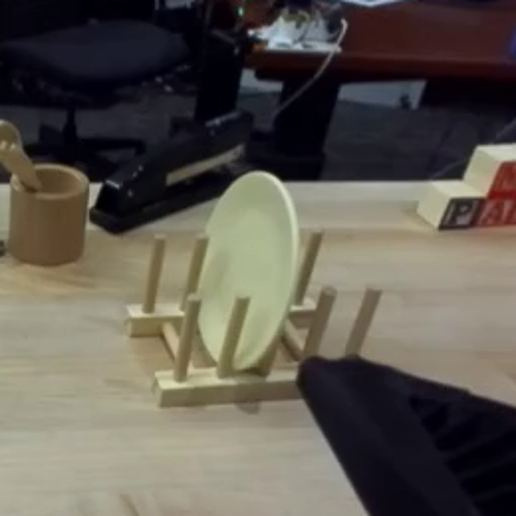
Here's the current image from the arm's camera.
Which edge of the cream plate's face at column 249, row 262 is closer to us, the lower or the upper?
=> the lower edge
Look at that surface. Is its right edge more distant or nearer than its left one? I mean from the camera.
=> nearer
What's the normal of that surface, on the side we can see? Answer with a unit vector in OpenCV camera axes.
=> [-0.88, -0.12, -0.45]
